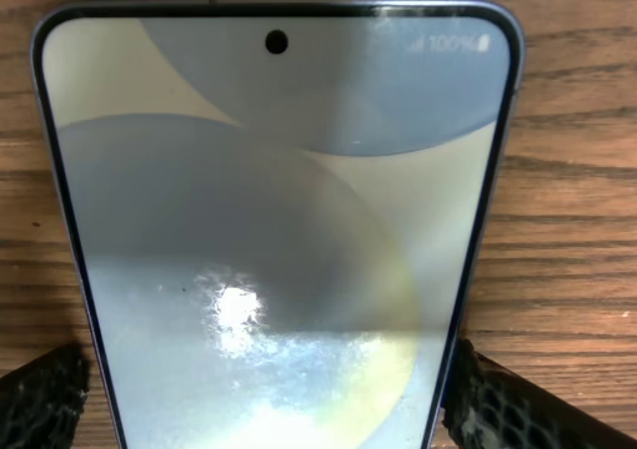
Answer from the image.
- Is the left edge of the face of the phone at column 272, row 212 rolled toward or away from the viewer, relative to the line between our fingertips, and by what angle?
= 1 degree toward
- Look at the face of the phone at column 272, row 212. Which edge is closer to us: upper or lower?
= upper
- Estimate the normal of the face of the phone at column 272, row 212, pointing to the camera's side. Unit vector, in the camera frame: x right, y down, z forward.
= [0.12, 0.41, -0.90]
